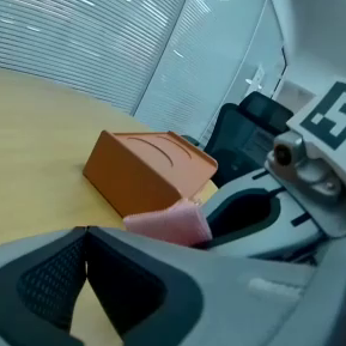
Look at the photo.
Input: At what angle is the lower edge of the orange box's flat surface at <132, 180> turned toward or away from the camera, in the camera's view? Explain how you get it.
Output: Normal (right, down, forward): [-0.30, 0.15, -0.94]
Result: away from the camera by 12°
